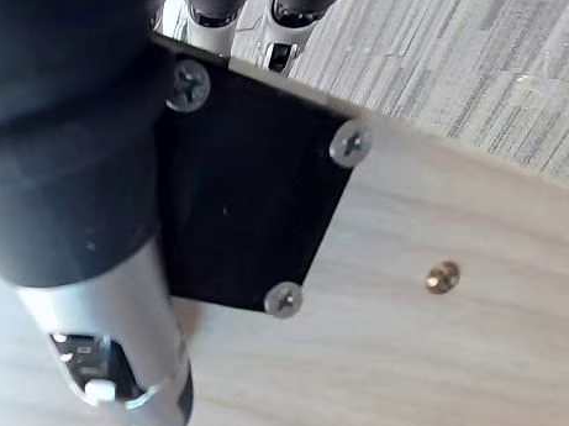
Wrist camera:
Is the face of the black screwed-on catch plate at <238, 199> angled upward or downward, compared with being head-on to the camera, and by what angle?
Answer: 24 deg down.
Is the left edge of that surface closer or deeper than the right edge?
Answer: Closer.
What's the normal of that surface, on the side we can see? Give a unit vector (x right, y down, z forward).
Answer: x=0.44, y=0.41, z=-0.80
